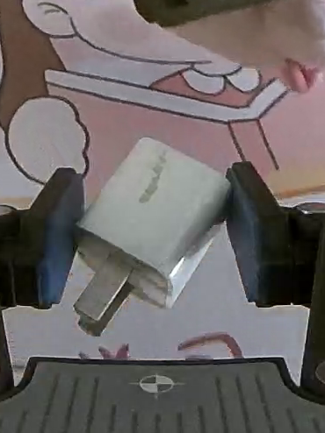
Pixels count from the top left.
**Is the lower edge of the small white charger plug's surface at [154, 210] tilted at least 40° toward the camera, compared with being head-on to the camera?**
Nope.

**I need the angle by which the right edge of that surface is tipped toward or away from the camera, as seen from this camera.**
Toward by 1°.

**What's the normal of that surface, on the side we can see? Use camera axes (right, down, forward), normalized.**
(-0.01, -0.49, -0.87)

